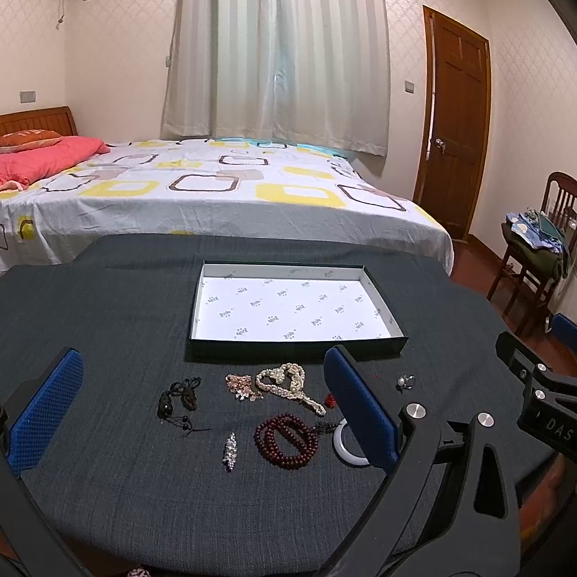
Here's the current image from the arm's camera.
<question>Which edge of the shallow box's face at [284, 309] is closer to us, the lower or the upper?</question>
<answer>lower</answer>
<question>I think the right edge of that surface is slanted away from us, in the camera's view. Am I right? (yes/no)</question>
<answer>yes</answer>
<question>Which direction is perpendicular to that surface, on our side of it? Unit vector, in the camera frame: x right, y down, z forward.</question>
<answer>(0.15, -0.81, -0.56)</answer>
